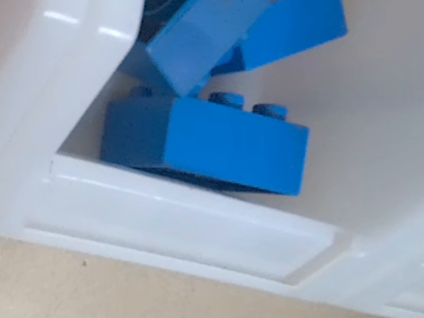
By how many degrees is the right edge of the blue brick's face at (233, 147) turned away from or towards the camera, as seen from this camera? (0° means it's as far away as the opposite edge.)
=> Away by 42 deg.
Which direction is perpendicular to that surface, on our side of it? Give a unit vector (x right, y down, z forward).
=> [0.64, 0.00, -0.77]
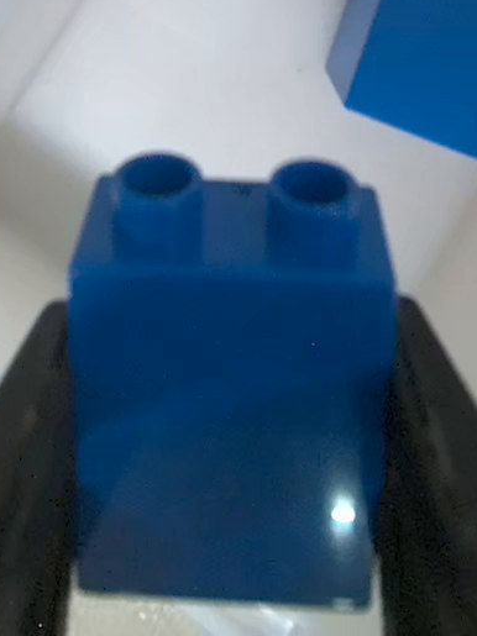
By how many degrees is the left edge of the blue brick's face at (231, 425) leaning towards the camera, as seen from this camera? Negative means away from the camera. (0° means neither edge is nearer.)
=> 0
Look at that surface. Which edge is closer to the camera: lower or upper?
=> Upper.
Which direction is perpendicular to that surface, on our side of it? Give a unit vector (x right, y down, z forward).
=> [0.01, 0.51, -0.86]
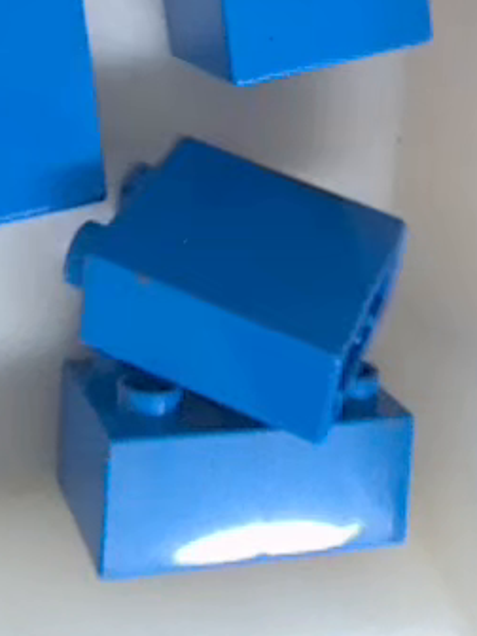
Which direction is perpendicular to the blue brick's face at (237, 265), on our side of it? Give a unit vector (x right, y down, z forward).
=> [0.07, -0.60, -0.80]
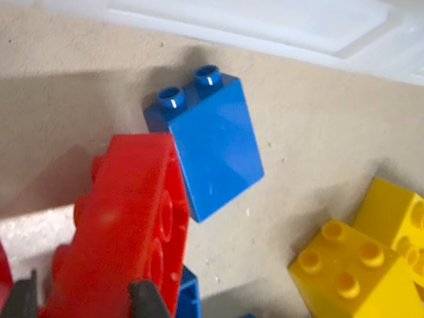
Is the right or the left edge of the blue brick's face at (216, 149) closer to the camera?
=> Left.
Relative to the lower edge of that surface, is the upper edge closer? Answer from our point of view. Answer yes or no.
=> Yes.
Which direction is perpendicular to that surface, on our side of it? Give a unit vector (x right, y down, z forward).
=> [0.61, 0.30, -0.73]
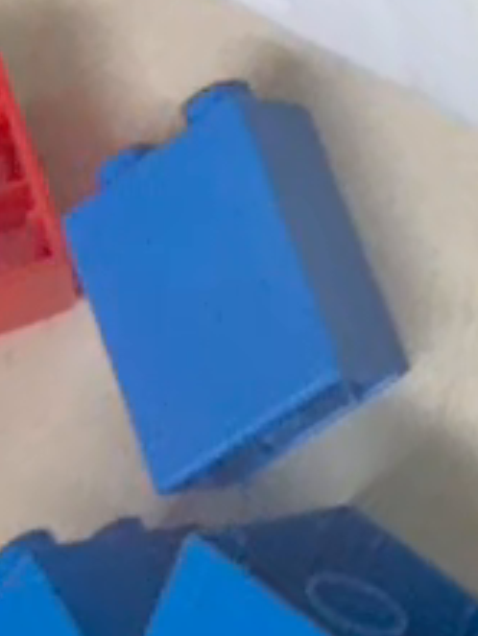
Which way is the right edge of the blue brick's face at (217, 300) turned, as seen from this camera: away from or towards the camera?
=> Towards.
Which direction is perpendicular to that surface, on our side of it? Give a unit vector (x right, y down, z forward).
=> [-0.60, 0.01, -0.80]
